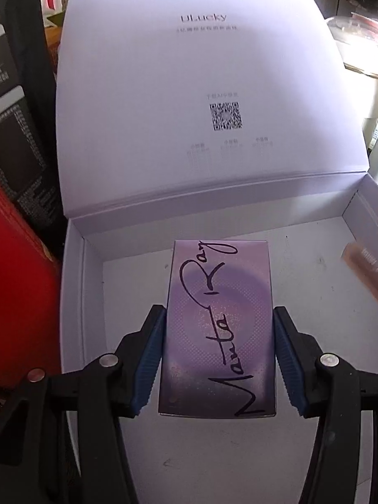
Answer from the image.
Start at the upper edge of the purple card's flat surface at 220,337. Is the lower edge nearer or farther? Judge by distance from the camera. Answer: Nearer.
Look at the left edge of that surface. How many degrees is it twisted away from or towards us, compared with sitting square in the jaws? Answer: 0 degrees.
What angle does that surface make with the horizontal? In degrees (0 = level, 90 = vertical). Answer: 1 degree.
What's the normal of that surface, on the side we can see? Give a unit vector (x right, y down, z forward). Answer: [-0.08, -0.51, -0.86]
